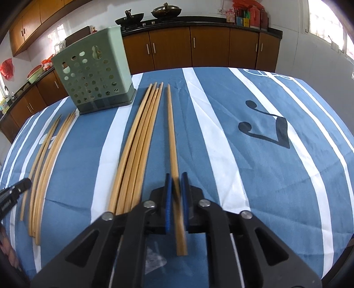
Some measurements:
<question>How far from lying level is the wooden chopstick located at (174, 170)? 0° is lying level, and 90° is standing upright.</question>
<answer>1 deg</answer>
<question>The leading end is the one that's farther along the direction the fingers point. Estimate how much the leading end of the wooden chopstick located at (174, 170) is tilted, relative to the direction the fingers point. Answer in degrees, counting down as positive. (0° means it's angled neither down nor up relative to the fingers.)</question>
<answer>-36</answer>
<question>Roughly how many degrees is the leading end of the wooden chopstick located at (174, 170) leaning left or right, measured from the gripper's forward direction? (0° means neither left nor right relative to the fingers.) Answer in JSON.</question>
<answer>{"direction": "left", "degrees": 6}</answer>
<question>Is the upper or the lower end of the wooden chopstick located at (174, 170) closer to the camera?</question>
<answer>the lower end</answer>
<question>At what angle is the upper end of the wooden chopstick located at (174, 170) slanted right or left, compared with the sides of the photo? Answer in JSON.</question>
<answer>{"direction": "left", "degrees": 5}</answer>
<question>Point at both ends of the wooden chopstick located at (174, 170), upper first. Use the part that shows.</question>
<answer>(168, 84) and (182, 255)</answer>
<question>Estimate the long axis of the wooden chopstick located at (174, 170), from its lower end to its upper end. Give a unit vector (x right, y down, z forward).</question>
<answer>x=-0.08, y=-0.78, z=0.63</answer>
